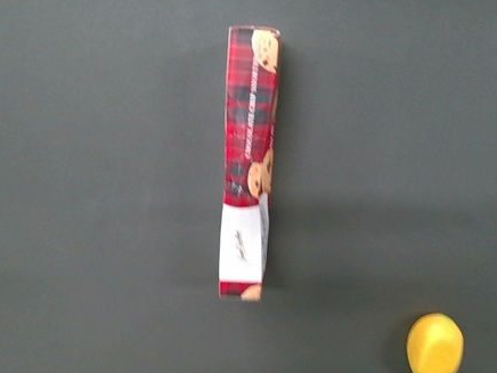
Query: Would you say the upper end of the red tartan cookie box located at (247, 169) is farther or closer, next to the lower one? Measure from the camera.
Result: Closer
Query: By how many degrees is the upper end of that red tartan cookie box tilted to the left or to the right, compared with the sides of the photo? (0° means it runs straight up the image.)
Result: Right by 3°
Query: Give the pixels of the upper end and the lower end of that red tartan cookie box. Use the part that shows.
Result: (254, 26) and (240, 299)
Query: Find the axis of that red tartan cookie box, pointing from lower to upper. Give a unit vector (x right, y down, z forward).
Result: [0.05, -0.98, -0.19]
